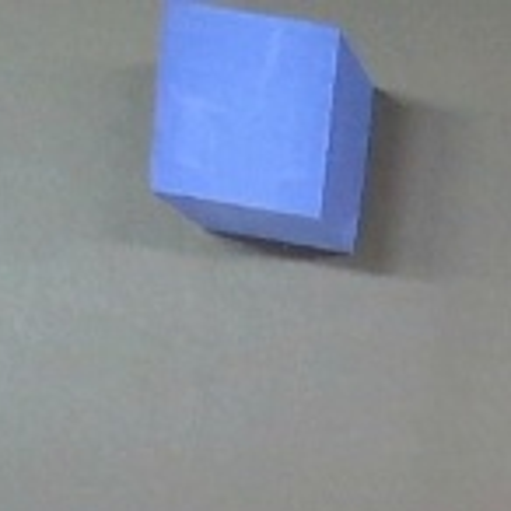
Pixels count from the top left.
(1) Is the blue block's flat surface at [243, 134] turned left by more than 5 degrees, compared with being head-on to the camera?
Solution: Yep
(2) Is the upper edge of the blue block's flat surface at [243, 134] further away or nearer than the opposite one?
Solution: Further away
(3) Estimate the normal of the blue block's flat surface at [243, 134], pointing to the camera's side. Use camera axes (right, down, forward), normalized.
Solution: [-0.22, -0.16, -0.96]
